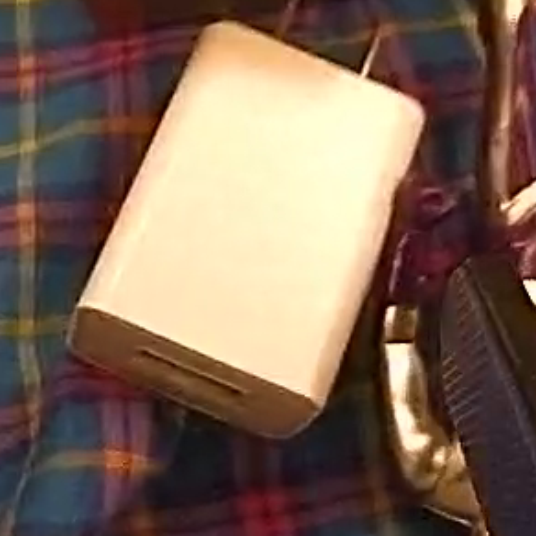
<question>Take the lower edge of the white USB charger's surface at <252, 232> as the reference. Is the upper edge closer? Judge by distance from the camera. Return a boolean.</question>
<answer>false</answer>
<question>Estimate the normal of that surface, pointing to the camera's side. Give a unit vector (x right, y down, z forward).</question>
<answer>(0.17, -0.31, -0.93)</answer>
